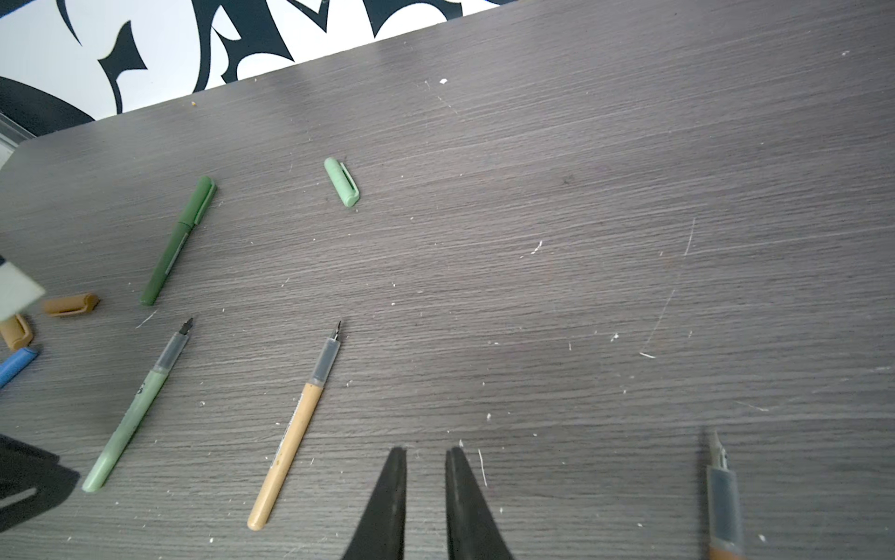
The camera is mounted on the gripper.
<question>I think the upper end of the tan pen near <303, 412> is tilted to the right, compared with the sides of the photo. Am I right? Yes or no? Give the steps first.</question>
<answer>Ends: upper <342, 322>; lower <253, 530>
Result: yes</answer>
